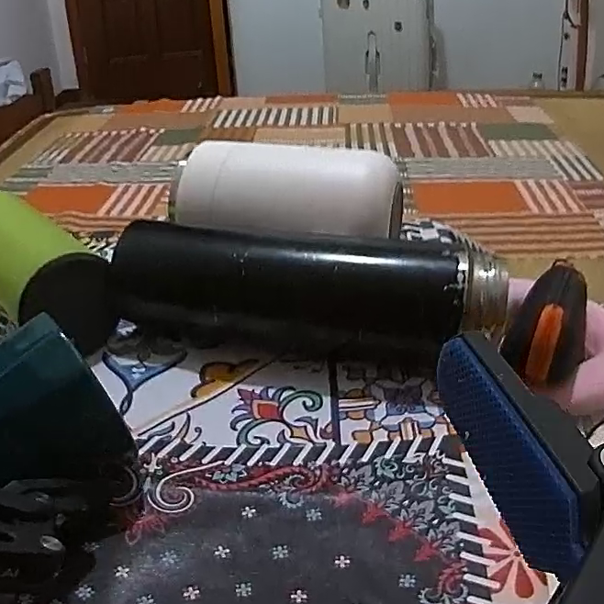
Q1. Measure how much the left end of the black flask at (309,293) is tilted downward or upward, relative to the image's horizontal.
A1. 5° upward

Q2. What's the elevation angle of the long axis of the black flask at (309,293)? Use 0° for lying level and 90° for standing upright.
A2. 2°

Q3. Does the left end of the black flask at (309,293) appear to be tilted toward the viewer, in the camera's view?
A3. No

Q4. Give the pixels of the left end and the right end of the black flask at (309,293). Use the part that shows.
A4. (109,272) and (508,306)

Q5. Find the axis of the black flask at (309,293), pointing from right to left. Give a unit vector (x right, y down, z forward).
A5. [-0.97, -0.10, 0.22]

